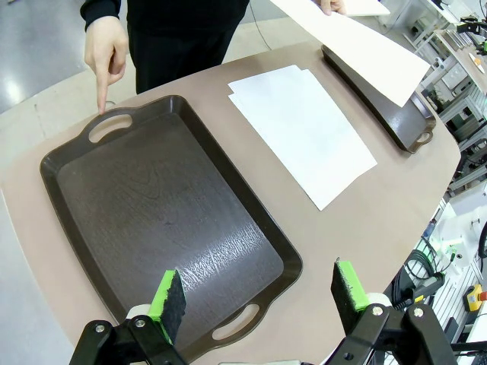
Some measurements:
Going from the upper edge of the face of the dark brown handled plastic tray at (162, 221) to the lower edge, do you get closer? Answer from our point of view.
Yes.

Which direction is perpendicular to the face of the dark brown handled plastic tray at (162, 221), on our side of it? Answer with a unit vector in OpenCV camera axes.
x=0.28, y=-0.39, z=-0.88

